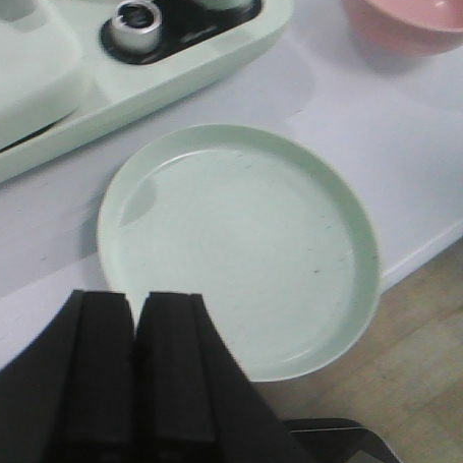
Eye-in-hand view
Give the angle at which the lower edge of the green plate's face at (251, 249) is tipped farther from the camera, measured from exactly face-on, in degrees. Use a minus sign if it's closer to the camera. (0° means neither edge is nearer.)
-23

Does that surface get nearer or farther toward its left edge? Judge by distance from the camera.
Nearer

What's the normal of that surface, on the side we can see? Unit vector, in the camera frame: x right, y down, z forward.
(0.22, -0.42, -0.88)

